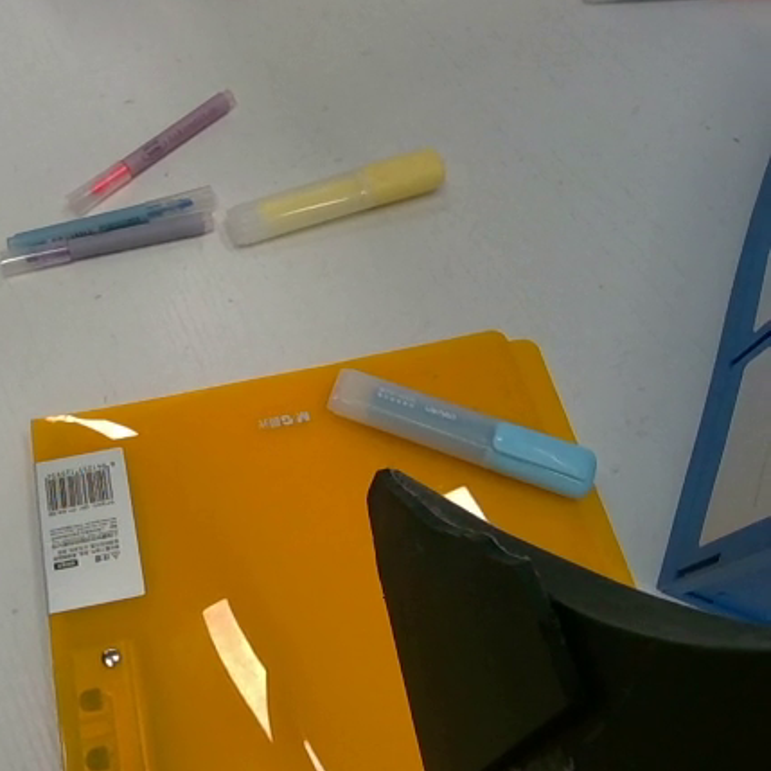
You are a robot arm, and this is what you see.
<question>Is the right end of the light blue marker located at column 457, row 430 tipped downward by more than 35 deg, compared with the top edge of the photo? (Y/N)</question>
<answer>N</answer>
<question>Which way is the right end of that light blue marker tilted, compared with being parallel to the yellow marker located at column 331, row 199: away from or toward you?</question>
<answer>Toward.</answer>
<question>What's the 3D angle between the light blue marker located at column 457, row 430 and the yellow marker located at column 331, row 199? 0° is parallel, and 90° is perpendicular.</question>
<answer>39 deg.</answer>
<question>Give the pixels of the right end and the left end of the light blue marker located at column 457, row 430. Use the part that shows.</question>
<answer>column 596, row 479 and column 333, row 387</answer>
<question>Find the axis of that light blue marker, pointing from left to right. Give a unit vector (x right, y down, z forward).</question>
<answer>(0.94, 0.33, -0.06)</answer>
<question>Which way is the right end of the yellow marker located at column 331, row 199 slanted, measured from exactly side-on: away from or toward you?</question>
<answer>Away.</answer>
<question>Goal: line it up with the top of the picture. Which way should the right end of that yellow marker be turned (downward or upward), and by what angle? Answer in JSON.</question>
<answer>{"turn": "down", "degrees": 17}</answer>
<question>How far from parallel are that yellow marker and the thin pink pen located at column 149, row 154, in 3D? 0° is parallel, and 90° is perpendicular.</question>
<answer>26 deg.</answer>
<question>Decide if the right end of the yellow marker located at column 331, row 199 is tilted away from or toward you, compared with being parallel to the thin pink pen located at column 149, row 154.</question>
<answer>Toward.</answer>
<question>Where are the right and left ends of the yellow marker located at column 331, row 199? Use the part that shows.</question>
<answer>column 444, row 164 and column 225, row 232</answer>
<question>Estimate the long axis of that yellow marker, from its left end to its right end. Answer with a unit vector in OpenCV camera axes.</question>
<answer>(0.94, -0.28, 0.19)</answer>
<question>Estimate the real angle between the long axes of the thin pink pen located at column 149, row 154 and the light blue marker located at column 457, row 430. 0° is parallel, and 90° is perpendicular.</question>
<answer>65 deg.</answer>
